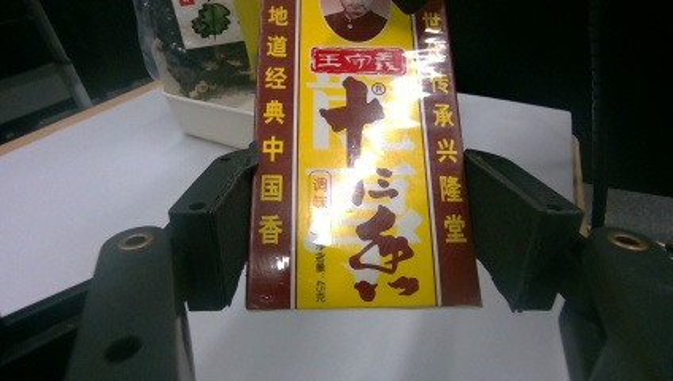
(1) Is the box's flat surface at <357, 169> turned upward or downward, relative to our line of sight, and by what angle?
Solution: upward by 20 deg
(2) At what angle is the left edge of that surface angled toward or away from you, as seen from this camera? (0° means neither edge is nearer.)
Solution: toward me by 7 deg
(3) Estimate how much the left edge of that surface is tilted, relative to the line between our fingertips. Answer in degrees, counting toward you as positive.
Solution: 3
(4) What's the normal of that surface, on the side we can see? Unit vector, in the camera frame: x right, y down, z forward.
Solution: x=0.05, y=-0.28, z=-0.96
